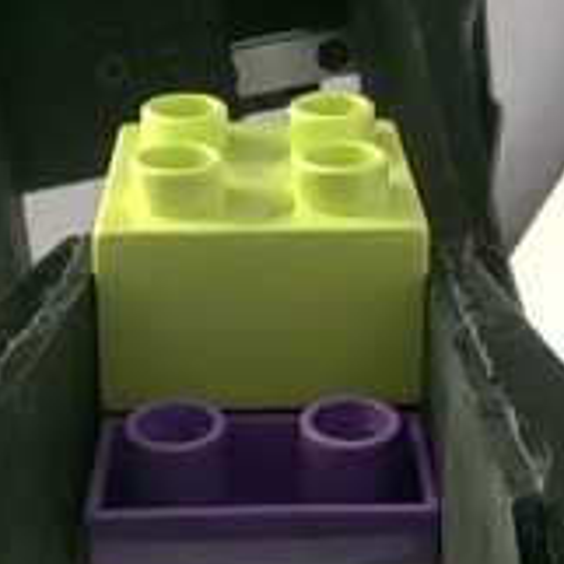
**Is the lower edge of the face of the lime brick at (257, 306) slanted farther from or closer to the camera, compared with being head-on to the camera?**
Farther from the camera

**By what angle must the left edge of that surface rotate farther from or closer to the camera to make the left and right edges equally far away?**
Turn it 1 deg closer to the camera

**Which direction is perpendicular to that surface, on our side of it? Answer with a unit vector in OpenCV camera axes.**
[0.00, 0.38, -0.93]

